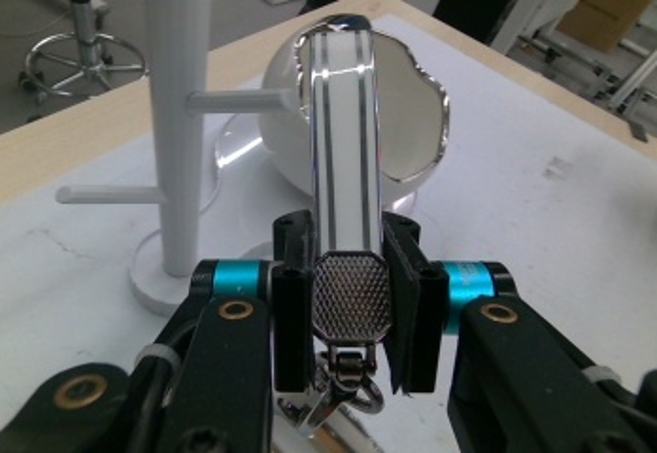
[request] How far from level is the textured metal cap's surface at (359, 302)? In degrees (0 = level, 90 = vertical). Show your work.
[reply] Normal (right, down, forward): x=0.01, y=-0.07, z=-1.00
Up: x=0.28, y=-0.60, z=-0.75
Result: 38°
